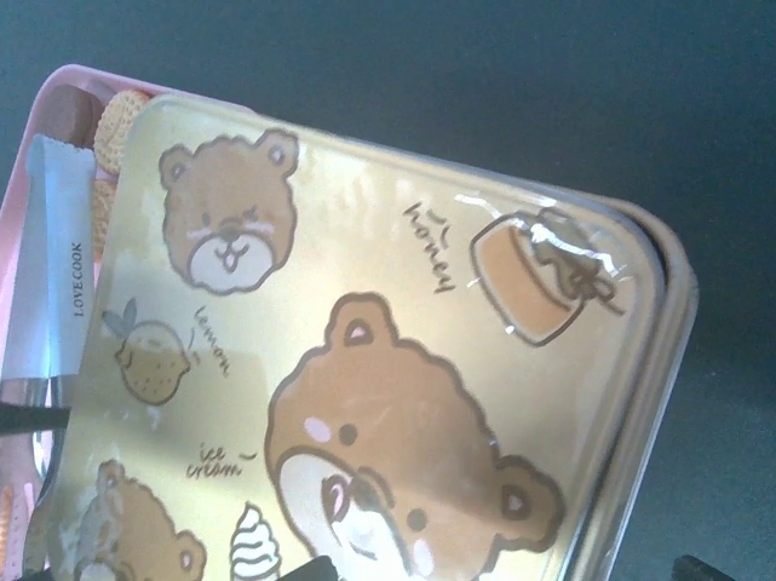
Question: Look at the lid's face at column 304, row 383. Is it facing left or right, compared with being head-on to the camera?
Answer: Left.

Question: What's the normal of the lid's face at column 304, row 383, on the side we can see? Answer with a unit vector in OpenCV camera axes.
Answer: [-0.58, -0.06, -0.81]

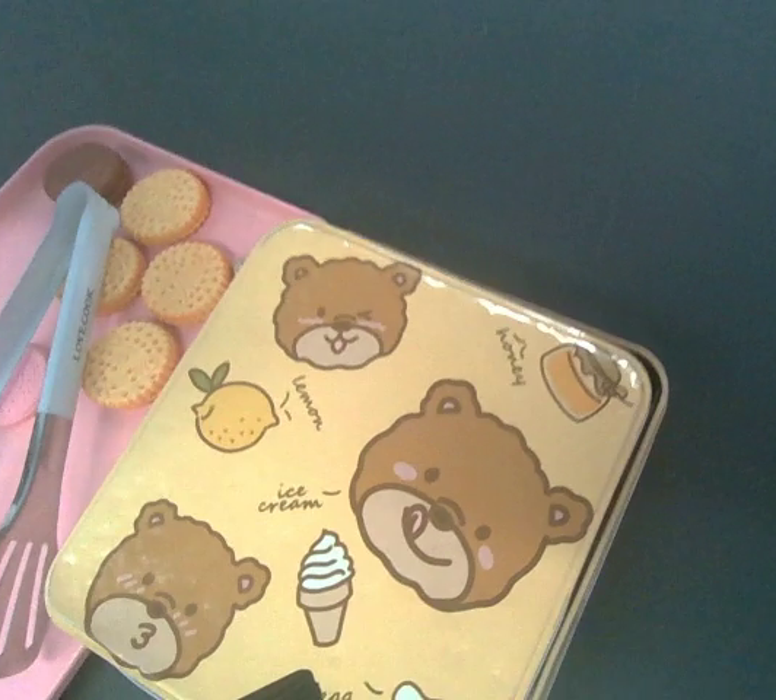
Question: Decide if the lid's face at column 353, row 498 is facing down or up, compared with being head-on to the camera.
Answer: Up.

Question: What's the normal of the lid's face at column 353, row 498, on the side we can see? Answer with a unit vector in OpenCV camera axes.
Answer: [-0.28, -0.37, -0.89]

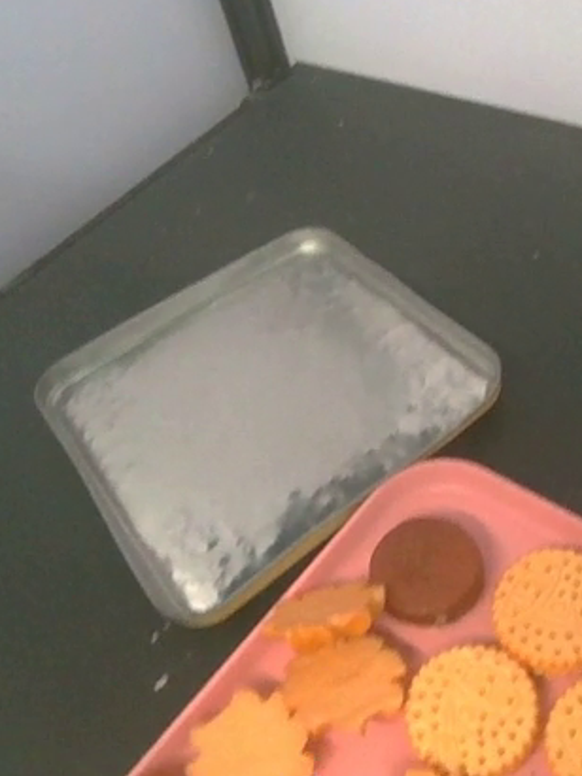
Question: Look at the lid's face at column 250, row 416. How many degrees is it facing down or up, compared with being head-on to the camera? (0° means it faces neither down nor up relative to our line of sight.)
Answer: Up by 41°.

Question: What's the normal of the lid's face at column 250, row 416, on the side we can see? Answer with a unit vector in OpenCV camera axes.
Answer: [-0.30, -0.64, -0.70]

